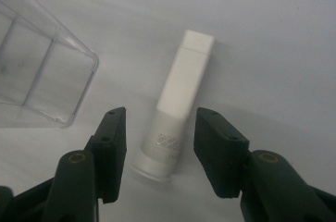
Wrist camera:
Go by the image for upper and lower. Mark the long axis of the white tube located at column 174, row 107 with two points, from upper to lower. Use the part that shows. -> column 199, row 32 and column 150, row 178
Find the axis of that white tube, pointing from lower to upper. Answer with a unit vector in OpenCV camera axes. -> x=0.32, y=-0.94, z=0.10
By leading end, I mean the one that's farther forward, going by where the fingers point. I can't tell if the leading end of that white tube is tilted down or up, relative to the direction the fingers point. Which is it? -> Up.
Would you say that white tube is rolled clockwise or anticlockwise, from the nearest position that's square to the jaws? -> Clockwise.
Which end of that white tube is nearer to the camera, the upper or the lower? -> Lower.
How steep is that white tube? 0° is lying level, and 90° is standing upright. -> 2°.
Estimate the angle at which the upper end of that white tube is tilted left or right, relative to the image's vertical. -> 19° right.
